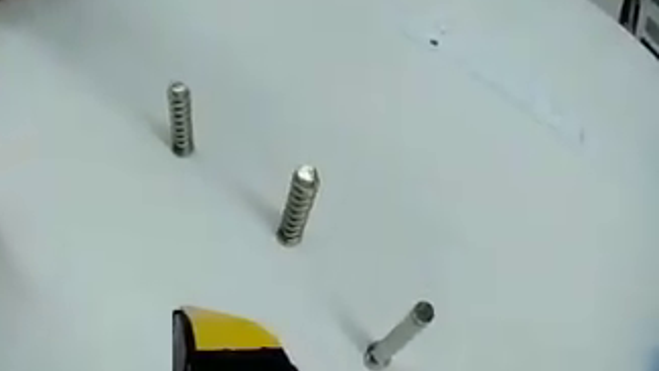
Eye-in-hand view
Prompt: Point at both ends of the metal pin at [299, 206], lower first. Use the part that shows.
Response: [286, 246] and [310, 165]

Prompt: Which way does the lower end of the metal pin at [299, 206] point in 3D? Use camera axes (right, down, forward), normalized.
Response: (-0.23, 0.65, 0.73)

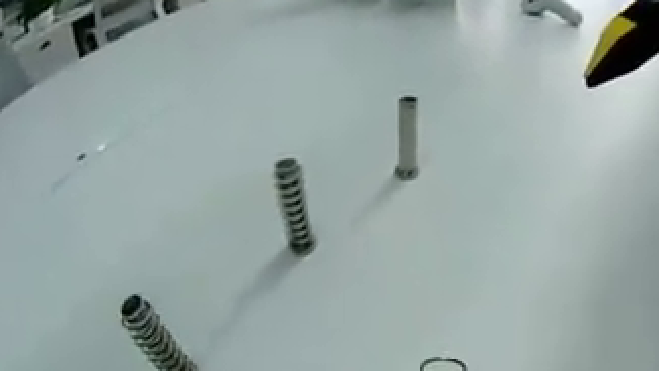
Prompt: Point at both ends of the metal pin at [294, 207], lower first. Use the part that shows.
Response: [304, 255] and [284, 159]

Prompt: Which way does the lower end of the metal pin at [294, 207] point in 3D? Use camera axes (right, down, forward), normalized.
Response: (0.11, 0.80, 0.59)

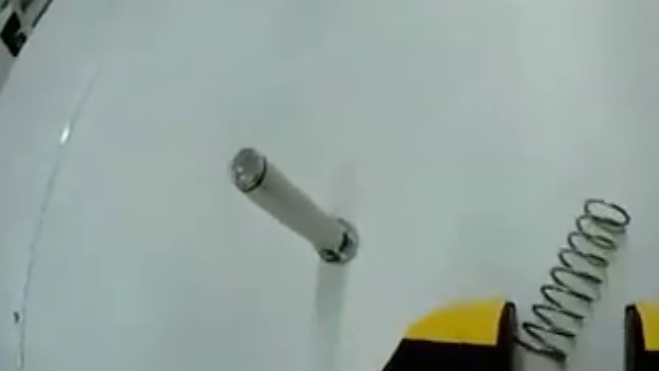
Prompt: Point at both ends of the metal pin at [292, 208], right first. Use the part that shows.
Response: [355, 254] and [234, 157]

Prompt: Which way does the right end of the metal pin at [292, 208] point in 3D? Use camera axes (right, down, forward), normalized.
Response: (0.46, 0.43, 0.78)

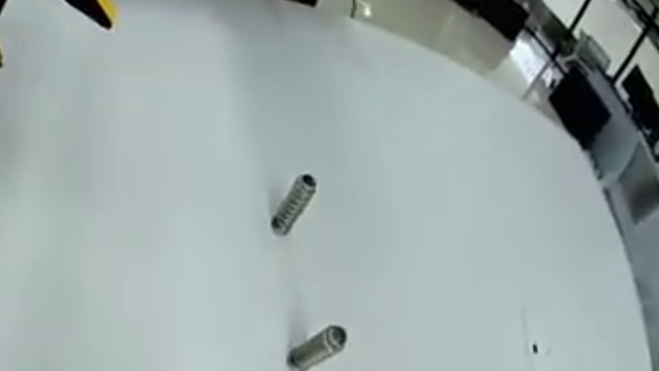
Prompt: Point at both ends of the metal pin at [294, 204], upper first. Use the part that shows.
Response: [311, 175] and [275, 232]

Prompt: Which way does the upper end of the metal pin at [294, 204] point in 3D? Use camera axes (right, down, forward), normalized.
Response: (0.44, -0.60, -0.66)

